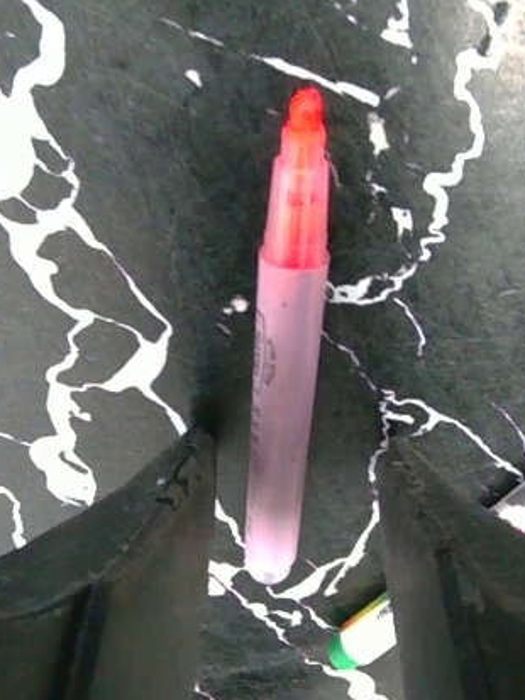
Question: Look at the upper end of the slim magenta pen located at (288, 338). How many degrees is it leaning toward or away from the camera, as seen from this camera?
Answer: 40° toward the camera.

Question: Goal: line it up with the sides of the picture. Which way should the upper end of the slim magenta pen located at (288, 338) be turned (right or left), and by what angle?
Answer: Turn it 5° left.

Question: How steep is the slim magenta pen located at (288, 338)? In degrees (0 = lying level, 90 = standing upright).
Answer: 1°.

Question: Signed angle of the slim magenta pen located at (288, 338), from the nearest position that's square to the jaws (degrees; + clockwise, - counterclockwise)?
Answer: 5

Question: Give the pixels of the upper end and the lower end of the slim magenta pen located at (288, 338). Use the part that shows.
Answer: (310, 88) and (267, 583)

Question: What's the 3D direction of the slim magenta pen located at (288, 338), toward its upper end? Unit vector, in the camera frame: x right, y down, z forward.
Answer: (0.05, -0.81, -0.59)

